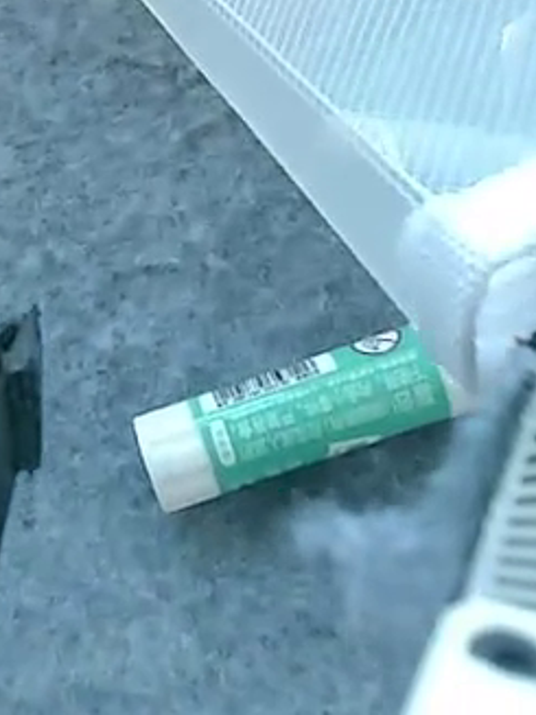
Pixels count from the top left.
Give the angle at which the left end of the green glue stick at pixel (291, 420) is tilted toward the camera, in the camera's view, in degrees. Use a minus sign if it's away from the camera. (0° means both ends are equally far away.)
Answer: 6
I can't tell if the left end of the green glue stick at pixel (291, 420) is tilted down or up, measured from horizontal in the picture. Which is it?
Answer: down
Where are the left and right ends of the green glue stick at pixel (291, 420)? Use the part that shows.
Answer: (147, 476) and (441, 363)
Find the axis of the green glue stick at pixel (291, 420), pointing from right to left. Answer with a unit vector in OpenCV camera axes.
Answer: x=-0.92, y=0.37, z=-0.11
